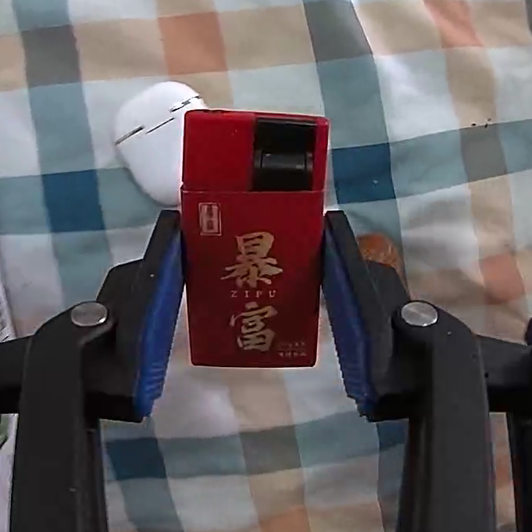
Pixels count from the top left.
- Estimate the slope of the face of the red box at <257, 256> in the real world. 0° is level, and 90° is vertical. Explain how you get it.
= Normal (right, down, forward): (0.01, 0.43, -0.90)
Up: (0.13, 0.21, -0.97)
Result: 15 deg
